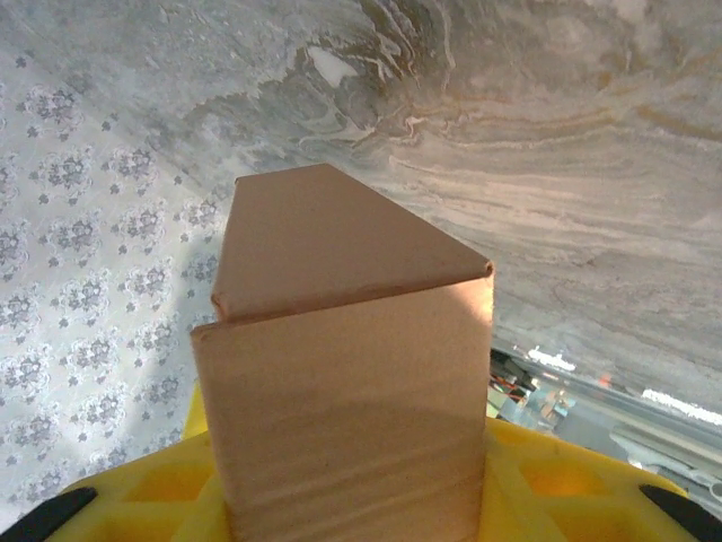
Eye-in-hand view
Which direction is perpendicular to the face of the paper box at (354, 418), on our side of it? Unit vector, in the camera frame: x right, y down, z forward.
(0.29, 0.30, -0.91)
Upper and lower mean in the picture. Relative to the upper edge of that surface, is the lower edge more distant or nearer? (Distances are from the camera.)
More distant.
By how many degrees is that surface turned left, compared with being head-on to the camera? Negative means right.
-20
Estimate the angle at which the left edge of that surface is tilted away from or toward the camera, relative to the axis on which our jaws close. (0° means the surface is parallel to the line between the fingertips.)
17° toward.
